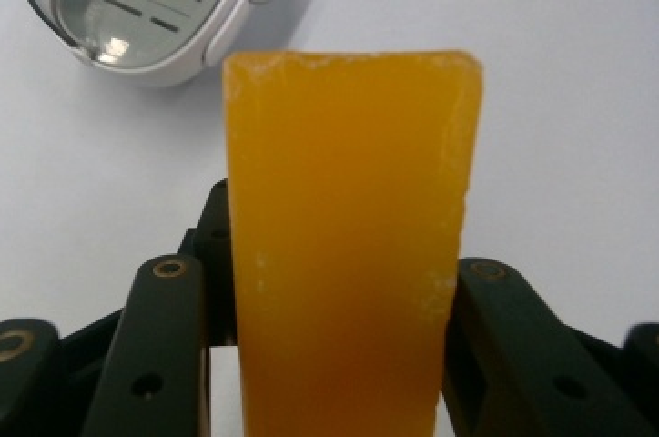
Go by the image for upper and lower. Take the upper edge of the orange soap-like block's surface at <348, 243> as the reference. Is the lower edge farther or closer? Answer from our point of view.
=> farther
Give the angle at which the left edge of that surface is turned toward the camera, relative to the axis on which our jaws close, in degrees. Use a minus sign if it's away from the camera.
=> 0
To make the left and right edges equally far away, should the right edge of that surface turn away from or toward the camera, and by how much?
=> turn it toward the camera by 10°
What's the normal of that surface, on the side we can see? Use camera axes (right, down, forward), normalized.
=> [0.11, 0.27, -0.95]
